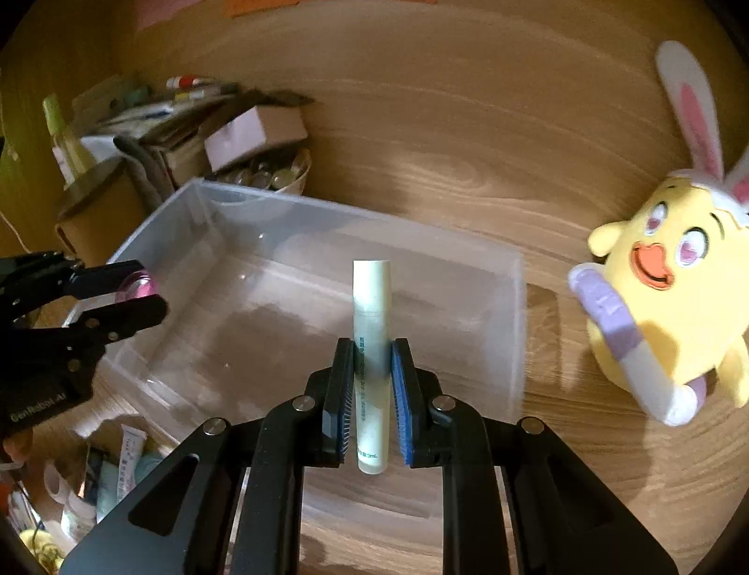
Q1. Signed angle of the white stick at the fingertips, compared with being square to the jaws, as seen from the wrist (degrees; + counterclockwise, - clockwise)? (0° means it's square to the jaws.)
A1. 1

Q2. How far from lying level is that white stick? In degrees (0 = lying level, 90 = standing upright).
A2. 44°.

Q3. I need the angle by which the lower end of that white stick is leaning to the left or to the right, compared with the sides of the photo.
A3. To the right by 1°.

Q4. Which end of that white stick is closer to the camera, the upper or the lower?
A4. The upper end.

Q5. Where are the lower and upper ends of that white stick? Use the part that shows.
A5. (374, 474) and (370, 260)

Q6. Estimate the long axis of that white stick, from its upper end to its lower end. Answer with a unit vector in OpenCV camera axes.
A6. x=0.02, y=0.99, z=0.12

